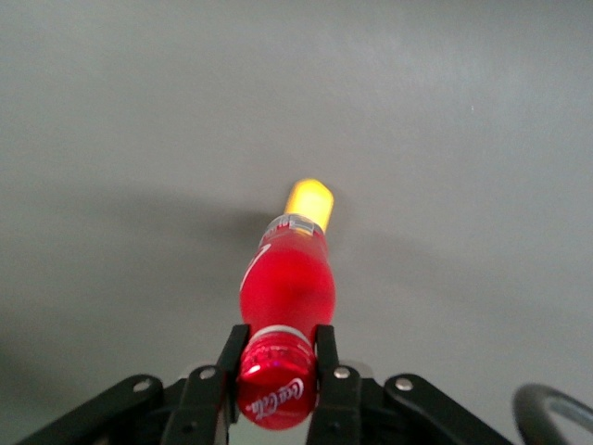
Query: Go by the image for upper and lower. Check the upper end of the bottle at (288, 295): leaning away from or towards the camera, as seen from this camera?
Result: away from the camera
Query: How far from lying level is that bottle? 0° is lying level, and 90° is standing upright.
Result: 86°
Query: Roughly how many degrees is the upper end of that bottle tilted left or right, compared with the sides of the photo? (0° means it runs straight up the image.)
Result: 10° right
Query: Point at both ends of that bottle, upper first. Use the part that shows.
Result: (309, 179) and (264, 428)
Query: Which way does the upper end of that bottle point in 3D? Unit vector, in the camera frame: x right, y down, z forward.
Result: x=0.07, y=-0.30, z=0.95
